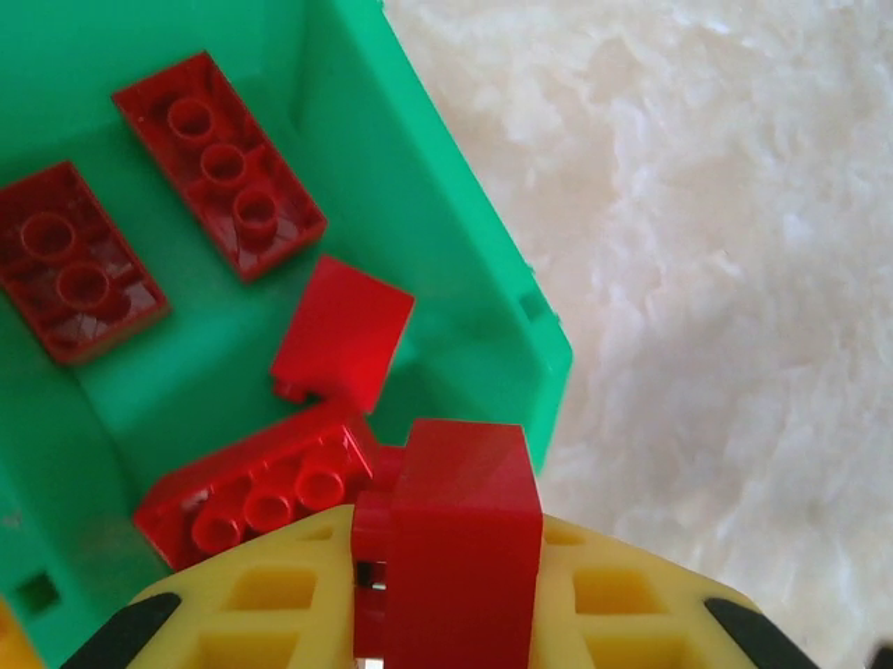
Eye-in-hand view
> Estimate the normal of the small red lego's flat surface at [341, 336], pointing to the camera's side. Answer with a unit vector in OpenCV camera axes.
[0.29, -0.12, -0.95]
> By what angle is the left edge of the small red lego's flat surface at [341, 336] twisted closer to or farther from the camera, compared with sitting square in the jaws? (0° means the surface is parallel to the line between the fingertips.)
Closer by 16°
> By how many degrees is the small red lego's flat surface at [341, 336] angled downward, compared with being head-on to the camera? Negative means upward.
-7
